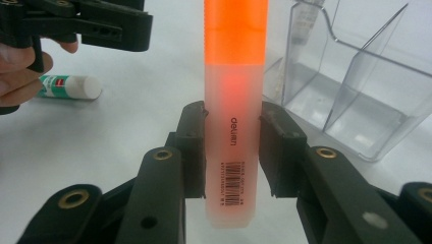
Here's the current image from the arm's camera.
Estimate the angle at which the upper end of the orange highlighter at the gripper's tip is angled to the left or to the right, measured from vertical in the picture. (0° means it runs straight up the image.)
1° to the right.
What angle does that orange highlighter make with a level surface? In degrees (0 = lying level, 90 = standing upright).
44°.
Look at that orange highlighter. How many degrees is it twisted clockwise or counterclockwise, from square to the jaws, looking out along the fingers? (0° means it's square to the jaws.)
0°.
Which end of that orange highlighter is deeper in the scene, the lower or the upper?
The lower end.
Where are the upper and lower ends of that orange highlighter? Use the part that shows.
(236, 0) and (231, 228)
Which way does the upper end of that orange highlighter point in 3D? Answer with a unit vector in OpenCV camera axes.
(0.01, -0.99, -0.17)
